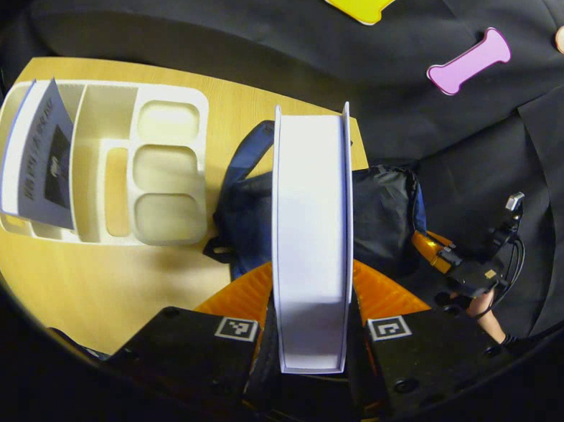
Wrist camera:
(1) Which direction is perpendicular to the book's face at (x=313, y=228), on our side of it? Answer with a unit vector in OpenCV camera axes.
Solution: (-0.16, 0.02, -0.99)
